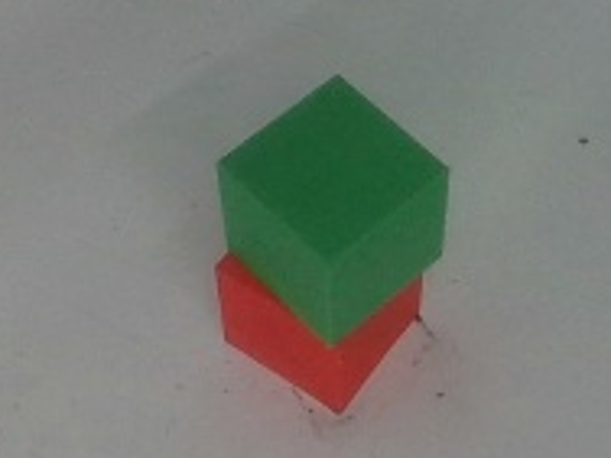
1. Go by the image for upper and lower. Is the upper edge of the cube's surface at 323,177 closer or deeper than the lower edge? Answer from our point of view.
Deeper.
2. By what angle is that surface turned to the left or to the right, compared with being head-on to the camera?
To the right by 5 degrees.
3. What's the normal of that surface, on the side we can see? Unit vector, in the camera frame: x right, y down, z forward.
[0.07, -0.46, -0.88]
